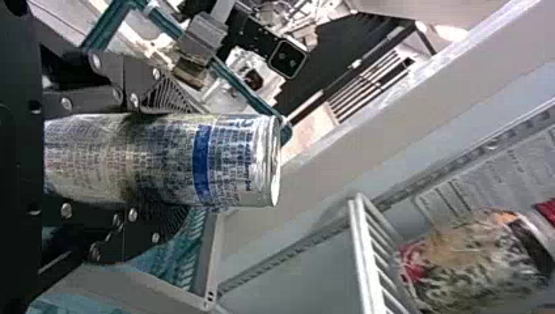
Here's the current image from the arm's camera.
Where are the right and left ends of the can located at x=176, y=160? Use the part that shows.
x=280, y=162 and x=42, y=159
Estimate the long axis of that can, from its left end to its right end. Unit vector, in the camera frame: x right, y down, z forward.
(1.00, 0.01, -0.08)
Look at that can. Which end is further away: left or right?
left
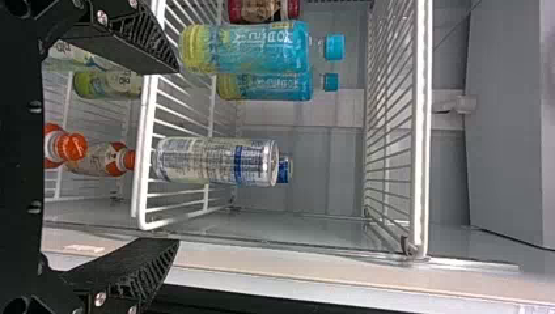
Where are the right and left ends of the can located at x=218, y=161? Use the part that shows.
x=278, y=163 and x=152, y=159
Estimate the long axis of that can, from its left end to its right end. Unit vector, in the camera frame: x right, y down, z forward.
(0.98, 0.03, -0.19)
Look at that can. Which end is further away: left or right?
left
